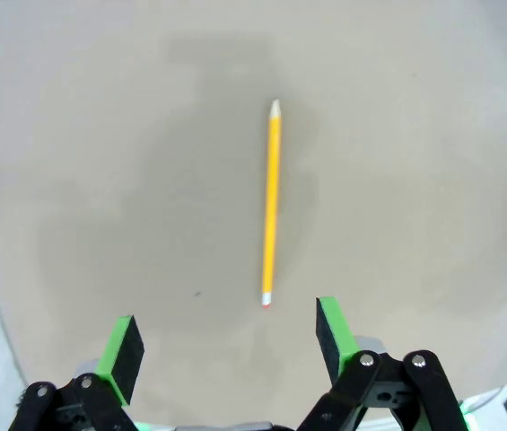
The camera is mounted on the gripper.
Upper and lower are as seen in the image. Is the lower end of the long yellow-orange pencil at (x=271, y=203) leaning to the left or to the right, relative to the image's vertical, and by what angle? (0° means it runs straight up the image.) to the left by 3°
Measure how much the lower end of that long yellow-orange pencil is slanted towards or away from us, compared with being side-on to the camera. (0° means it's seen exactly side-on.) away from us by 19°
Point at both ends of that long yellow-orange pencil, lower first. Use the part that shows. (x=265, y=307) and (x=274, y=99)
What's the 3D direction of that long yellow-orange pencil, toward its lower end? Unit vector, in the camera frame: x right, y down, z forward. [-0.03, 0.94, 0.34]
